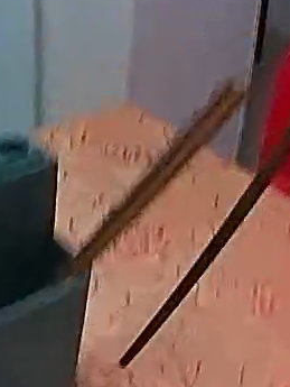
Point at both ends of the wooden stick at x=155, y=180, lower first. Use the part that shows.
x=66, y=274 and x=239, y=83
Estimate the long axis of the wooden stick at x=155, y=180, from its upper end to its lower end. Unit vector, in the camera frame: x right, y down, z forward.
x=-0.66, y=0.70, z=0.27
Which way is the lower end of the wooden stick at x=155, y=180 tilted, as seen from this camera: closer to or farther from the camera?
Farther
